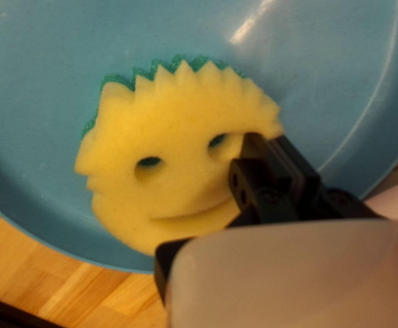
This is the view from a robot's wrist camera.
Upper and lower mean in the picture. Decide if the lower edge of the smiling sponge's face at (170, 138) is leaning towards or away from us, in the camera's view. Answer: away
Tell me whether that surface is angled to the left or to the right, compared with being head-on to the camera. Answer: right
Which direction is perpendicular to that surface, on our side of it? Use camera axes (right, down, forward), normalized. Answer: (0.24, 0.52, -0.82)
